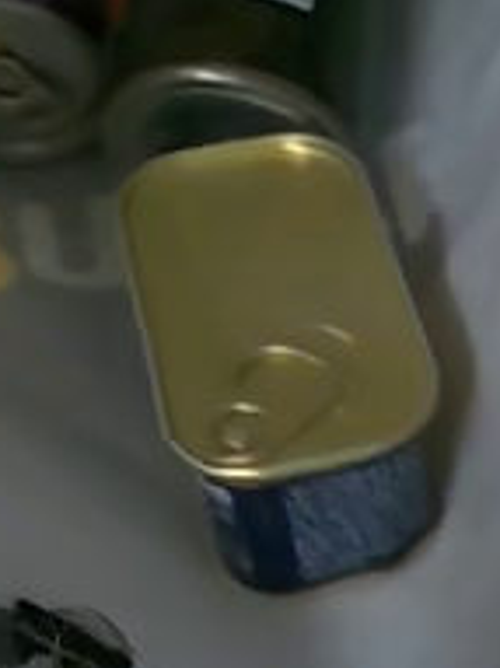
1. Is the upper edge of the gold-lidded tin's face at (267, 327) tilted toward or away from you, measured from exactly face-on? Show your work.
Normal (right, down, forward): (-0.12, -0.61, -0.78)
Result: away
